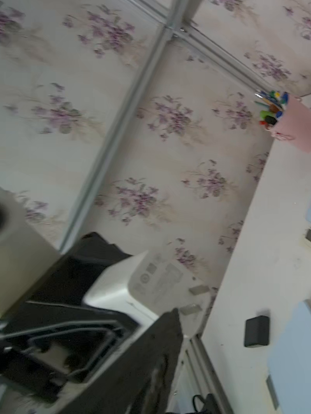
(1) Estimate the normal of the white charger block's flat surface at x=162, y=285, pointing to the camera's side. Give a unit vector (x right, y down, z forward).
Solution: (0.47, -0.33, -0.82)
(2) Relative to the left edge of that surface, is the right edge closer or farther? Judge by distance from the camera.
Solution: farther
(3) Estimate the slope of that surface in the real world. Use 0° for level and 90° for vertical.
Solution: 78 degrees
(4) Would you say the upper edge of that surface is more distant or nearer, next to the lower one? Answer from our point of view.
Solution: more distant
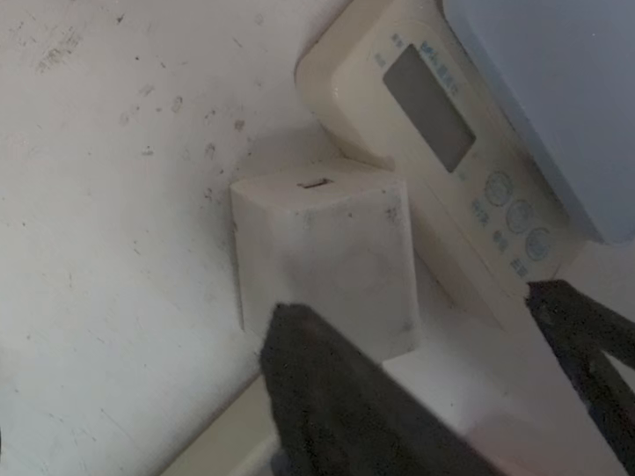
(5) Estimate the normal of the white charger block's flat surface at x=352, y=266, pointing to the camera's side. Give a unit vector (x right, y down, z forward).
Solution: (0.66, 0.29, -0.69)
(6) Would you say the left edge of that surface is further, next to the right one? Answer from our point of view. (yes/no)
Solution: no
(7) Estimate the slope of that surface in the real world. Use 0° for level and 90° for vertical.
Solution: 0 degrees
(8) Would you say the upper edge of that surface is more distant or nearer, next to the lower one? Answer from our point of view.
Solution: nearer
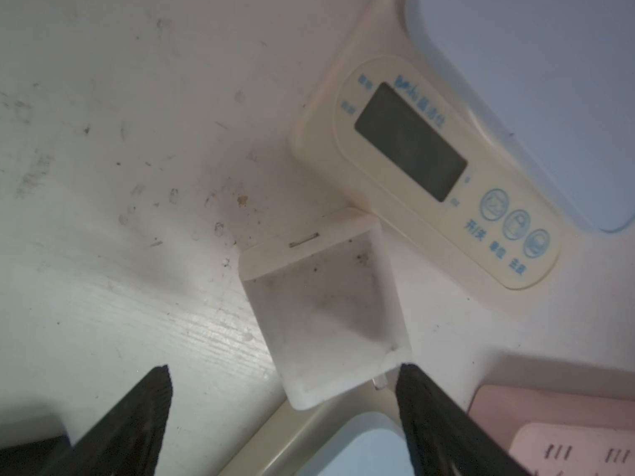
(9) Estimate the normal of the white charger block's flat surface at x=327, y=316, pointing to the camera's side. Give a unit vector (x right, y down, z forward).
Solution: (0.23, 0.28, -0.93)
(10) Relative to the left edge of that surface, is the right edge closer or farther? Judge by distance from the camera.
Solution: farther
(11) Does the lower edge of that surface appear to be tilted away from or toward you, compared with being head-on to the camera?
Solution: away
